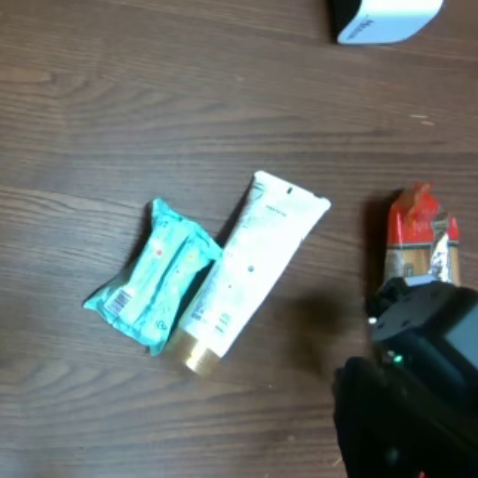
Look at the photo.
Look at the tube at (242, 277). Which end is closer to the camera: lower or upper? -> Lower
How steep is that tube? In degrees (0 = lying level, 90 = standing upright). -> 4°
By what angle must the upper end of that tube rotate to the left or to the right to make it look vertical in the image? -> Turn it left by 31°
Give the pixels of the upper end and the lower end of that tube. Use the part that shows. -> (297, 185) and (187, 367)
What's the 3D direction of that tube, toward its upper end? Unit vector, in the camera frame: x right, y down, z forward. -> x=0.48, y=-0.80, z=0.37
